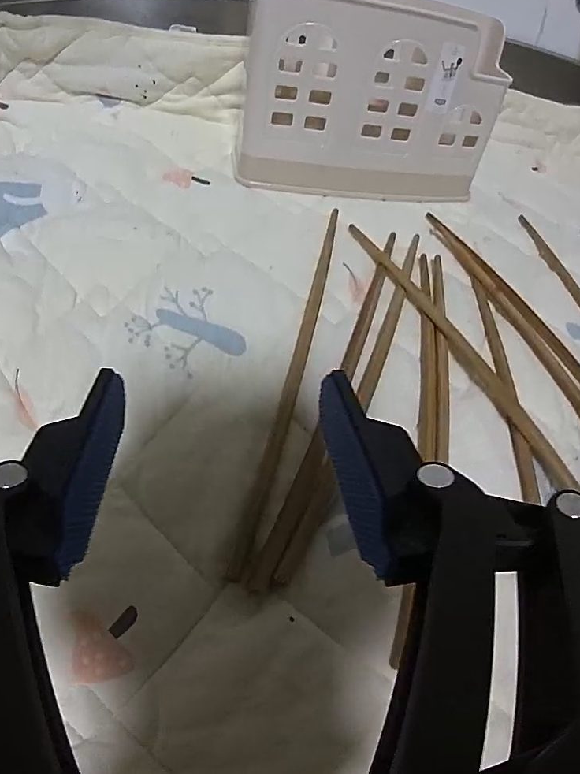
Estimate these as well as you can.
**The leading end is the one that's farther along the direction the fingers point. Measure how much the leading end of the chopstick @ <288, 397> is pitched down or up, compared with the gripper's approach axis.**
25 deg up.

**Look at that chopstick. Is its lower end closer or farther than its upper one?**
Closer.

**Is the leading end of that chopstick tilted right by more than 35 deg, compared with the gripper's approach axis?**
No.

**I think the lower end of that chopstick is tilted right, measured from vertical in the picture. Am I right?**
No.

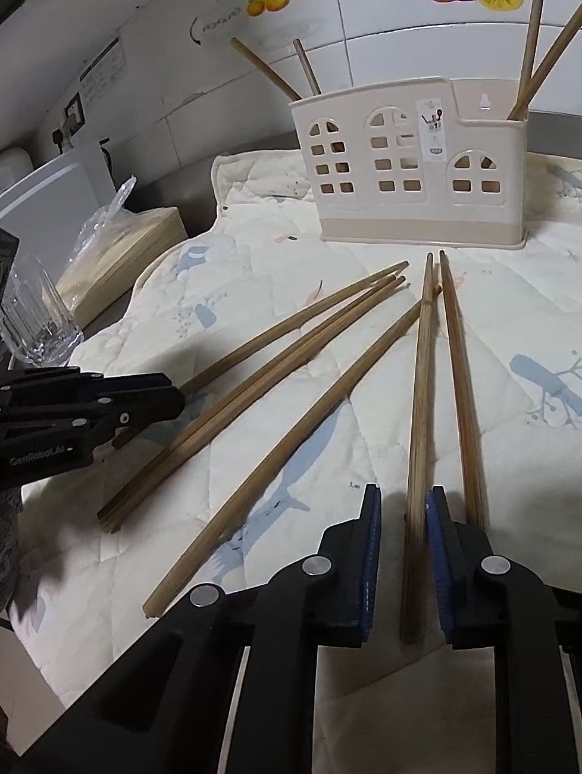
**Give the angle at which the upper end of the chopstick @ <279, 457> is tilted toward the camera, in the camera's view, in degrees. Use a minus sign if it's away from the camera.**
-19

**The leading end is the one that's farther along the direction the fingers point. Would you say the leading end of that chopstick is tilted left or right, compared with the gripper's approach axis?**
Right.

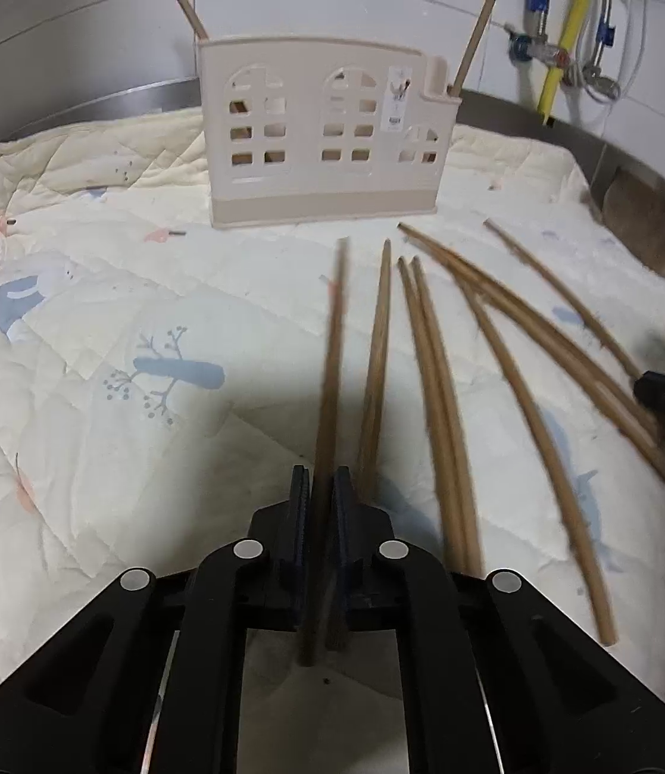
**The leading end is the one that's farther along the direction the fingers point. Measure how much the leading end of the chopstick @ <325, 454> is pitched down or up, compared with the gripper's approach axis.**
36 deg up.

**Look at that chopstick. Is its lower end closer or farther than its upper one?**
Closer.

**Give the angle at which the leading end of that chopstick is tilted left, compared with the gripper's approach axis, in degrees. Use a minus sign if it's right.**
-6

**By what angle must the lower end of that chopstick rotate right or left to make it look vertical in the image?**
Turn it 5 deg right.

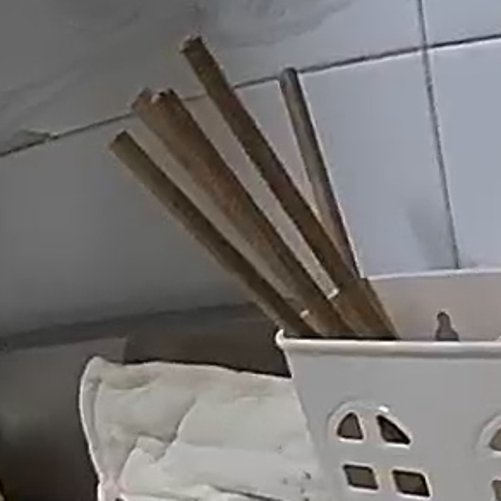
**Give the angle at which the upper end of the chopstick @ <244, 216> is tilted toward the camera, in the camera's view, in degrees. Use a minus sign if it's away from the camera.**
17

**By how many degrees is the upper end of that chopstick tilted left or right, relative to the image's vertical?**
39 deg left.

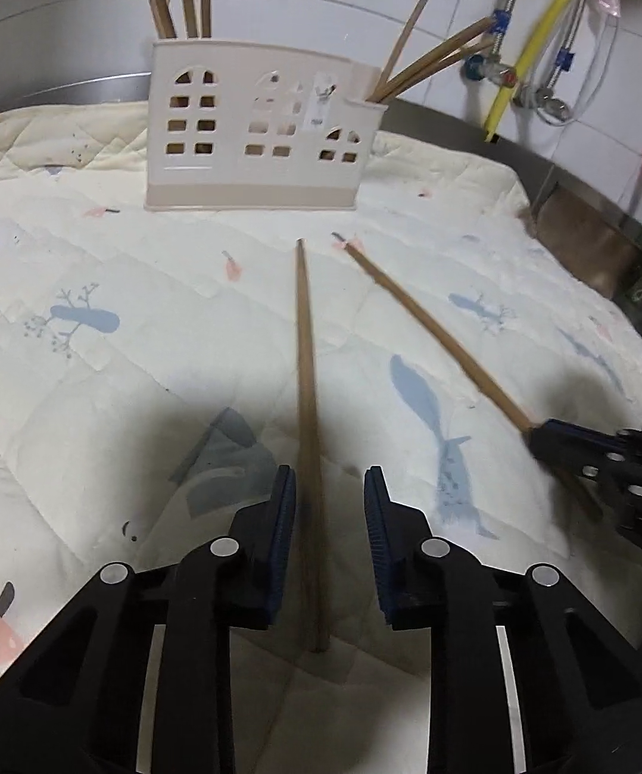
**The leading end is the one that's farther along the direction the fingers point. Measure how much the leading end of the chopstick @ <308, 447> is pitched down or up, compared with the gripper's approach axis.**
35 deg up.

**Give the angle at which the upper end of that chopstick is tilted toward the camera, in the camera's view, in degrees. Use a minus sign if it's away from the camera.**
-43

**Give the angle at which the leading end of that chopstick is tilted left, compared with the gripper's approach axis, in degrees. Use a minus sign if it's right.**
4

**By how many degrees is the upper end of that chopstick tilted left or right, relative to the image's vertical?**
2 deg left.

